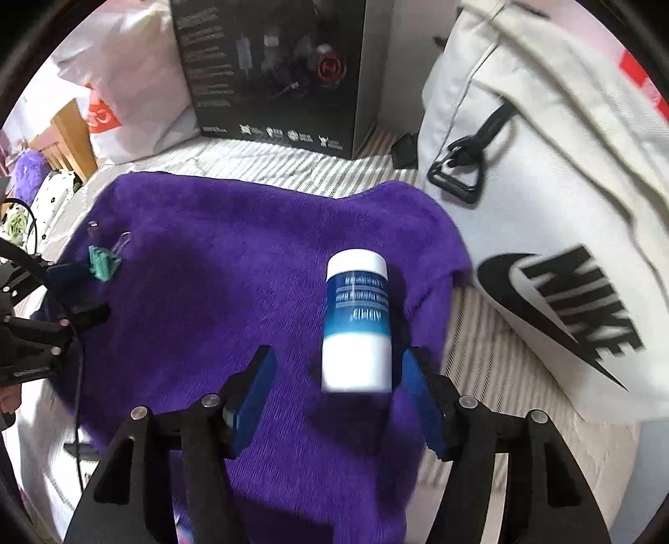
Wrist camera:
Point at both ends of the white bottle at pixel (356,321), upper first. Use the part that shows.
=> (355,249) and (356,392)
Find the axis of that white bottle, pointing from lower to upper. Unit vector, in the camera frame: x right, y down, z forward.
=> x=0.03, y=-0.86, z=0.50
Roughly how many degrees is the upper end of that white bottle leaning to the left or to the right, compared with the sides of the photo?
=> 0 degrees.
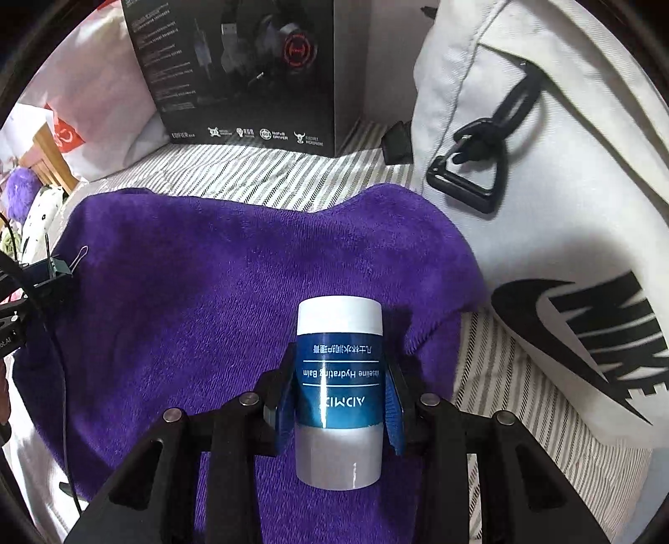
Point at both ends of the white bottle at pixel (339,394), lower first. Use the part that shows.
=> (336,490) and (341,296)
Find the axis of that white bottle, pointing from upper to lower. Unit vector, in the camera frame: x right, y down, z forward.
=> x=-0.03, y=0.92, z=-0.40
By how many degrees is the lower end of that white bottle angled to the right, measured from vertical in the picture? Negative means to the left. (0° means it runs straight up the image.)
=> -2
